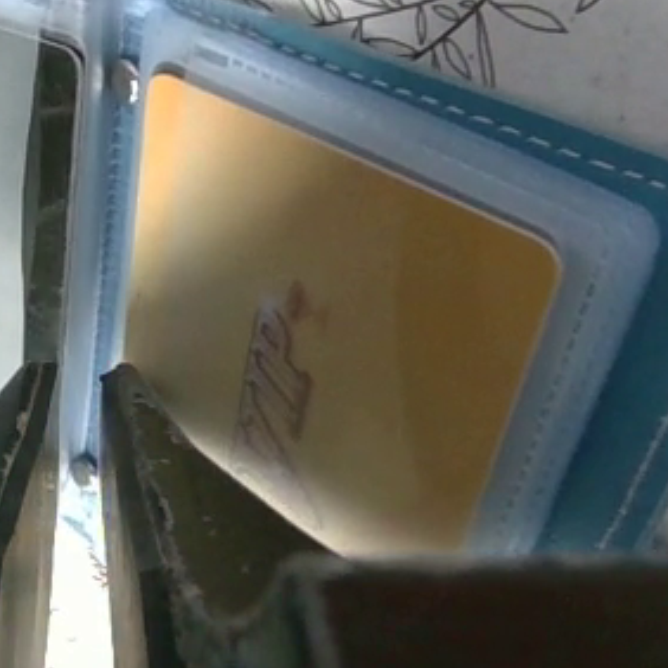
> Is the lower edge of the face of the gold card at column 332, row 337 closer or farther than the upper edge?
farther
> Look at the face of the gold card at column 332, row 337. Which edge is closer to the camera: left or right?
right
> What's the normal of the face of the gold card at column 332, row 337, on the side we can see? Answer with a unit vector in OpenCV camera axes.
x=-0.52, y=0.35, z=-0.78
